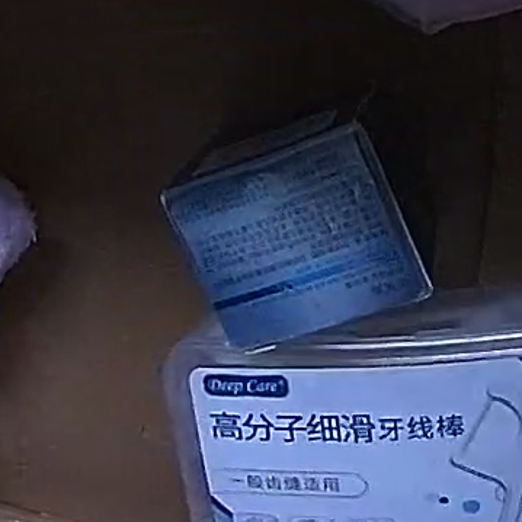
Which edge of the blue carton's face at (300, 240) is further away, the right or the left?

left

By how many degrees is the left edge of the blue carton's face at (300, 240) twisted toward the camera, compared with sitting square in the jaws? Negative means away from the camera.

-14

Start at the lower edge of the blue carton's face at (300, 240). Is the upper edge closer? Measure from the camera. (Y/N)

Y

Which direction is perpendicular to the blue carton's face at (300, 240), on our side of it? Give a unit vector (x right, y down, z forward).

[-0.23, 0.34, -0.91]

